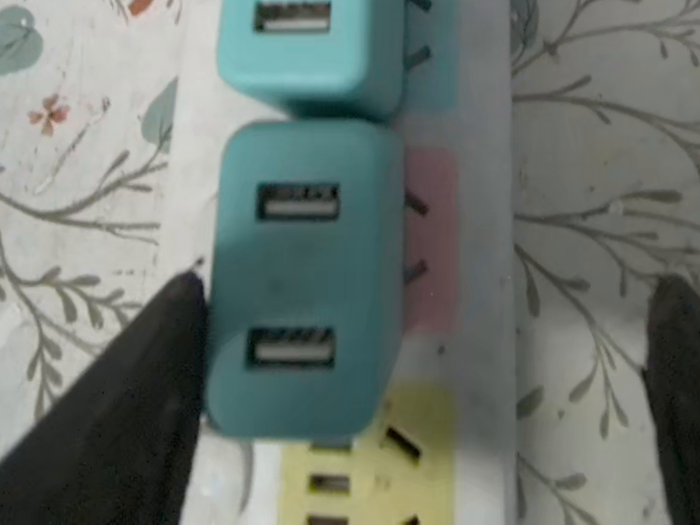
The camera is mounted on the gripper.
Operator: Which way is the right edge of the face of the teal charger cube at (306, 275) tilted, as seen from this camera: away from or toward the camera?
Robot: toward the camera
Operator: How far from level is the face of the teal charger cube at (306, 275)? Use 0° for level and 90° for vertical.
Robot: 6 degrees
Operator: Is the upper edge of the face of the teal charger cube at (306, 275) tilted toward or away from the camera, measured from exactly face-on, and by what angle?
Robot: 5 degrees toward the camera
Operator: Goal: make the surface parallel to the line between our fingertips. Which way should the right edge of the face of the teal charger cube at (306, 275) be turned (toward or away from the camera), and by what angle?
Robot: turn it 1 degree away from the camera
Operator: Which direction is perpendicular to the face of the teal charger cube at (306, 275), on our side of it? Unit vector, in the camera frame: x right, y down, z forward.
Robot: x=-0.13, y=0.07, z=-0.99
